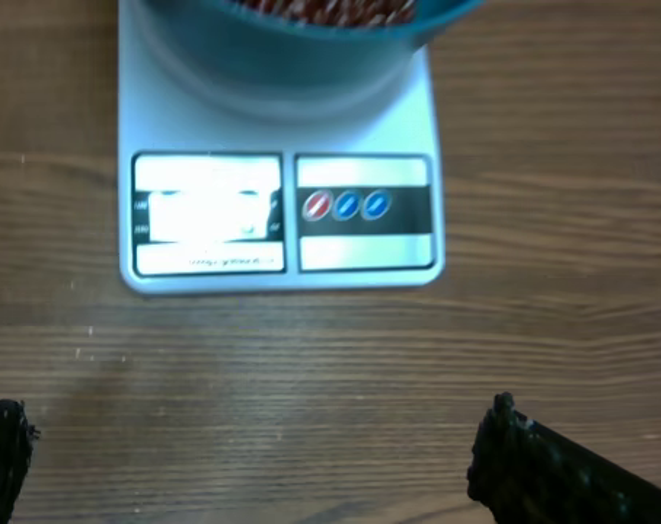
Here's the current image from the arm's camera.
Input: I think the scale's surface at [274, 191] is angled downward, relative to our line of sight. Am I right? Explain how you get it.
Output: Normal (right, down, forward): x=0.29, y=-0.08, z=-0.95
Result: No
